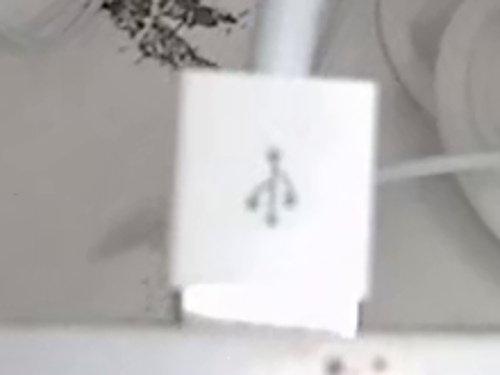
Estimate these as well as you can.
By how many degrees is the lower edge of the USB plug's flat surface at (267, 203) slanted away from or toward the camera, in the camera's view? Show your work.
Normal (right, down, forward): x=0.05, y=-0.15, z=-0.99
Result: toward by 8°
